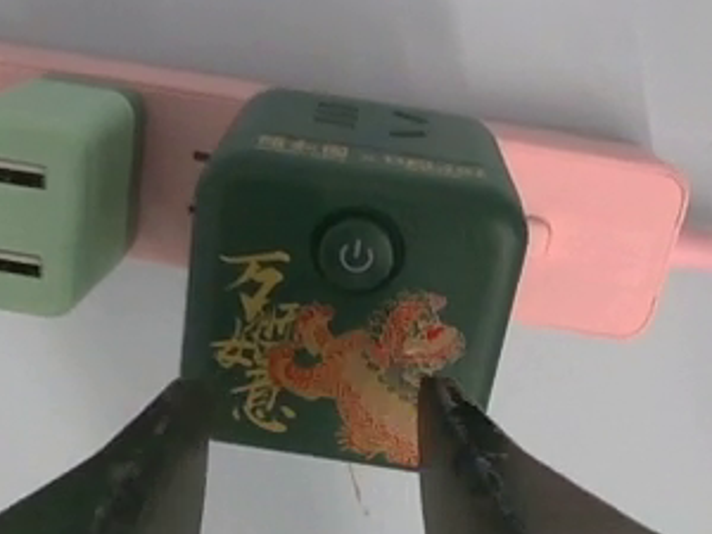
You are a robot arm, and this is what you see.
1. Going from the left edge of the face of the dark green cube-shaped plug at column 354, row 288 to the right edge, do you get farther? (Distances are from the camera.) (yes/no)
no
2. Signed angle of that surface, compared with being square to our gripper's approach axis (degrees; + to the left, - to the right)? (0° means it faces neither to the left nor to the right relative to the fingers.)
15
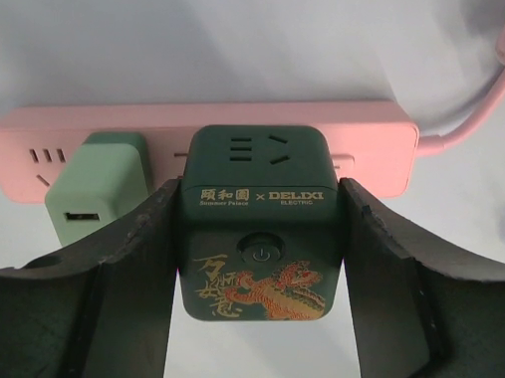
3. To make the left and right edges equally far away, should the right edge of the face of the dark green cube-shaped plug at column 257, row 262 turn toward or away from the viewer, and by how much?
turn it toward the viewer by 3 degrees
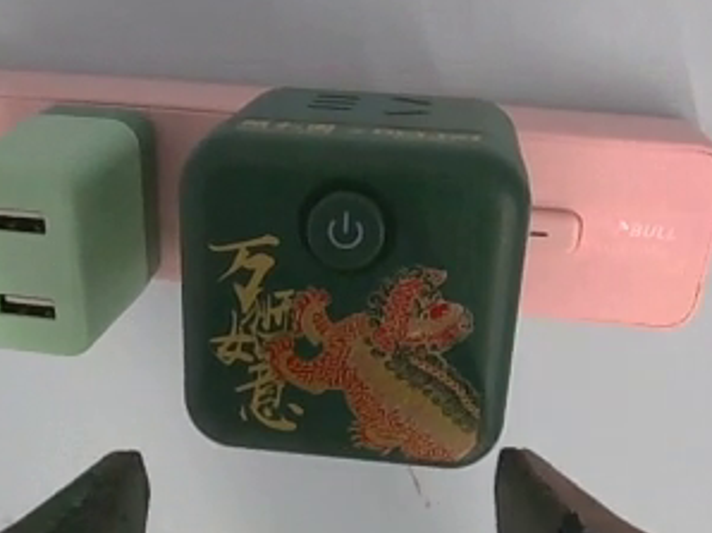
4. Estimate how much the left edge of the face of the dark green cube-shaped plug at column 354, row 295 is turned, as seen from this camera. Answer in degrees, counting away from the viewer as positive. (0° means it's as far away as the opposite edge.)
9
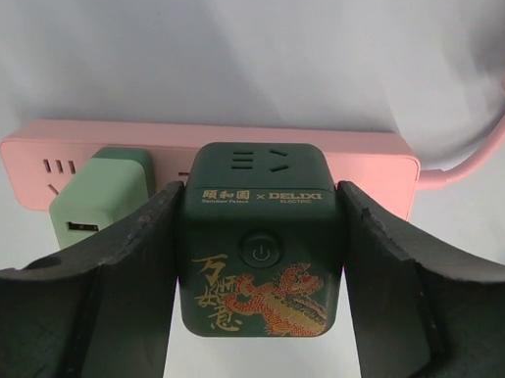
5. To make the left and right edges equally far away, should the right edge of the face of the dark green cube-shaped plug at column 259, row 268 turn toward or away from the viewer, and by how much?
turn it toward the viewer by 1 degree
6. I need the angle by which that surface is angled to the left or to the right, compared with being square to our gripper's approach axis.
right by 2 degrees
